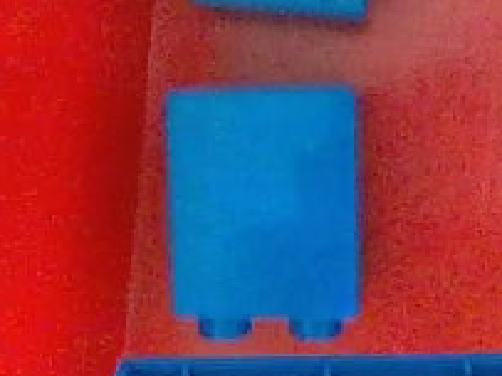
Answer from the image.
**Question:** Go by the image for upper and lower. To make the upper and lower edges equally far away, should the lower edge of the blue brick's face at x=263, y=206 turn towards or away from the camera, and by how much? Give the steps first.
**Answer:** Normal (right, down, forward): (-0.17, 0.10, -0.98)
Result: Turn it towards the camera by 7°

